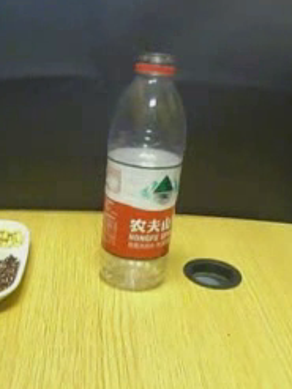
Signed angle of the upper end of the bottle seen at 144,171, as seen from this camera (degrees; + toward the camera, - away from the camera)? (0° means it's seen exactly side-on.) 7
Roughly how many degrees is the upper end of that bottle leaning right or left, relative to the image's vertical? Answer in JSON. {"direction": "right", "degrees": 6}
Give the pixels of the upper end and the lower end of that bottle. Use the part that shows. 155,53 and 131,289
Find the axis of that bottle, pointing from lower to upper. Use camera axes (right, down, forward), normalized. [0.10, -0.98, -0.17]
